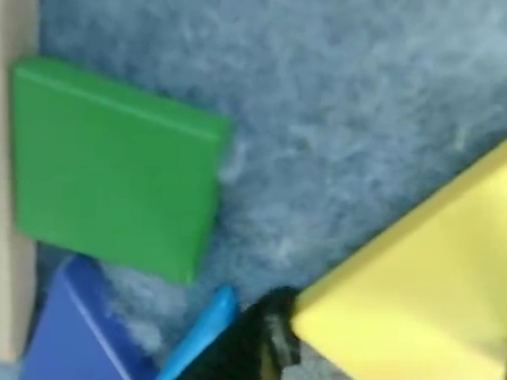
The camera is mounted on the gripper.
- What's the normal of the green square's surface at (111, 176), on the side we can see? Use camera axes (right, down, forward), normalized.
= x=-0.29, y=0.45, z=-0.85
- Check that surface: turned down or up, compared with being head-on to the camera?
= down
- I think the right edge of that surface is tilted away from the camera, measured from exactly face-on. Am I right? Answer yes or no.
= no
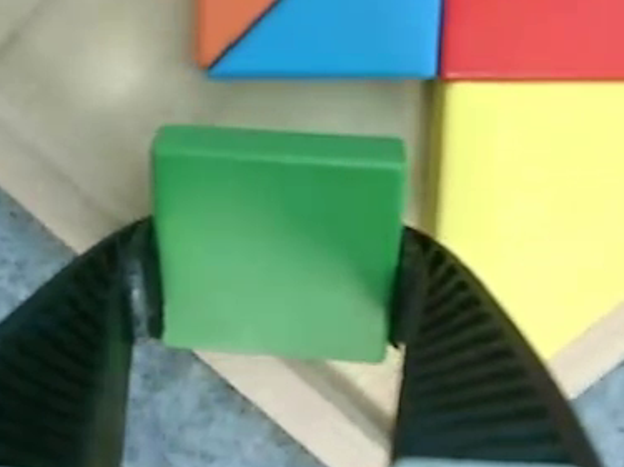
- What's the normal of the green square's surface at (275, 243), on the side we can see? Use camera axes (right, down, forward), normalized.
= x=-0.03, y=0.53, z=-0.85
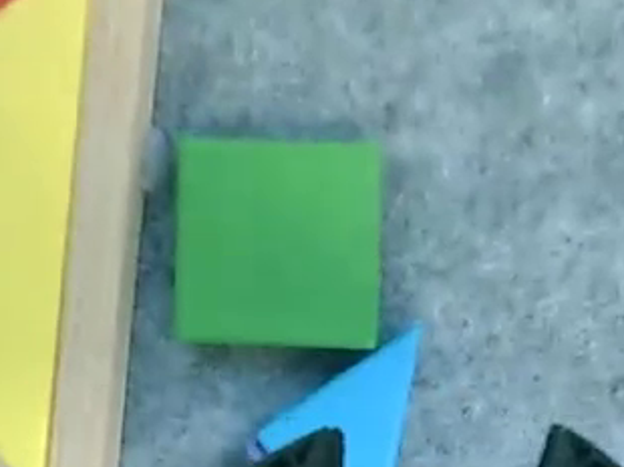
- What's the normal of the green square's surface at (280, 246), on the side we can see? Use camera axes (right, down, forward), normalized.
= x=-0.11, y=-0.03, z=-0.99
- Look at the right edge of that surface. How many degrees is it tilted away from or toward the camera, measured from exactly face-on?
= toward the camera by 8 deg
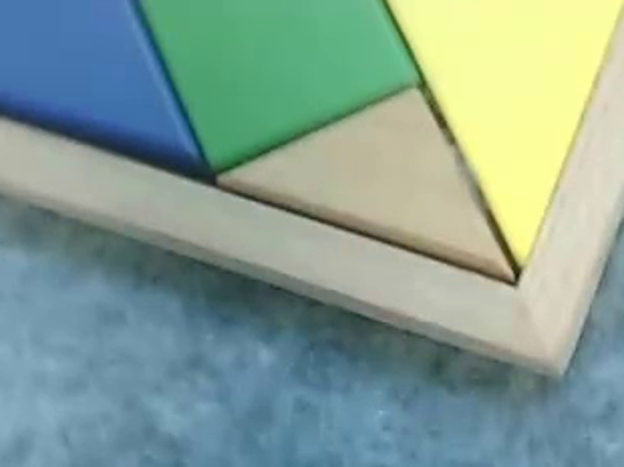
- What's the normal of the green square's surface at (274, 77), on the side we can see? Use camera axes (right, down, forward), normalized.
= x=-0.32, y=-0.39, z=-0.86
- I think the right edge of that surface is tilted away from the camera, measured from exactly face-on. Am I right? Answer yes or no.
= no
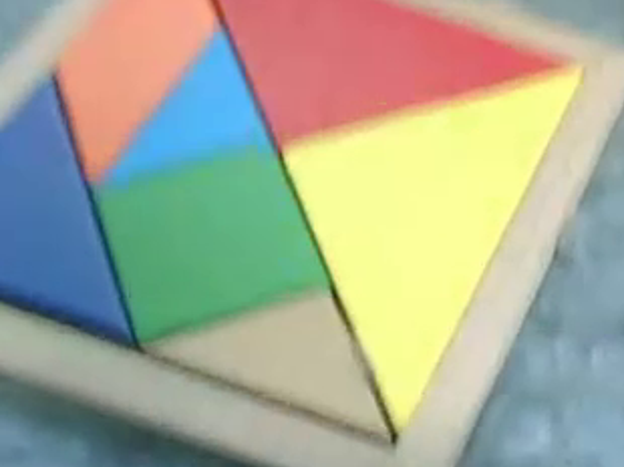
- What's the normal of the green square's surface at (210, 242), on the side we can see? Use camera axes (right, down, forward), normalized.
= x=-0.16, y=-0.54, z=-0.82
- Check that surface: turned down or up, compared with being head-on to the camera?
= up
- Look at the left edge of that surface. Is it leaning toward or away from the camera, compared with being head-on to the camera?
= away from the camera
